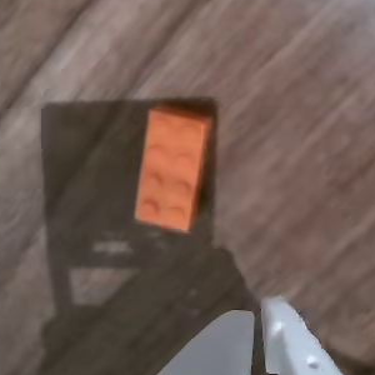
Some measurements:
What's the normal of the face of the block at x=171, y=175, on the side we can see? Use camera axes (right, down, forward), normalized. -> x=-0.19, y=0.24, z=-0.95
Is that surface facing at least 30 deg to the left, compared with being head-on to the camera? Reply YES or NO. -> NO
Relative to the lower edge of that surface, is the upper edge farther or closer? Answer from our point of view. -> Closer.
